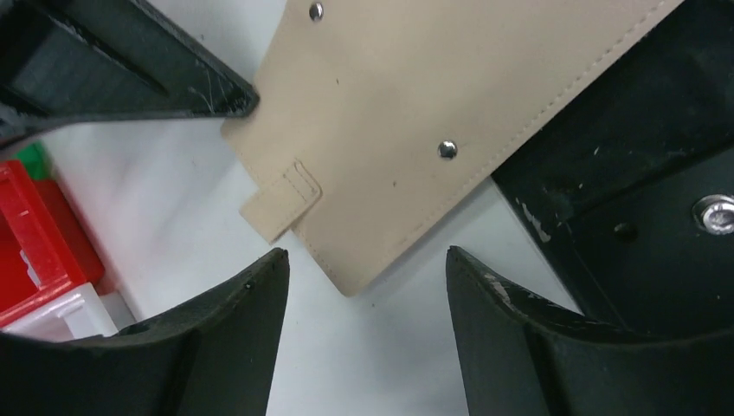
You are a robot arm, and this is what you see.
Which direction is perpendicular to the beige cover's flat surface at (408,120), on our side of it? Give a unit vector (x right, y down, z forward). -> x=-0.54, y=0.24, z=-0.81
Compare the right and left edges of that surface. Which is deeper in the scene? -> the left edge
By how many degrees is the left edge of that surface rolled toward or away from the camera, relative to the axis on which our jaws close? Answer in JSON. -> {"direction": "away", "degrees": 32}
